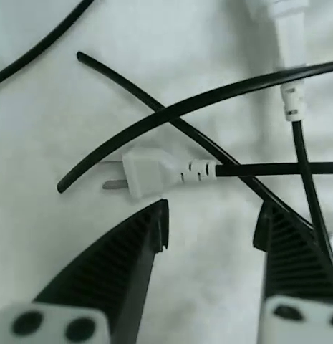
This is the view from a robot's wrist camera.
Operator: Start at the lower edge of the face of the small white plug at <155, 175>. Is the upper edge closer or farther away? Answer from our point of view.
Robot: closer
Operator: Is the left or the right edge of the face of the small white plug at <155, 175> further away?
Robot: left
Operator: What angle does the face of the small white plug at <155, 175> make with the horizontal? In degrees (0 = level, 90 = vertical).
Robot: 4 degrees
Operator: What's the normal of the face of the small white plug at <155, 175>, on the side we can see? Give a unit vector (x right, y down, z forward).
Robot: [-0.30, 0.29, -0.91]
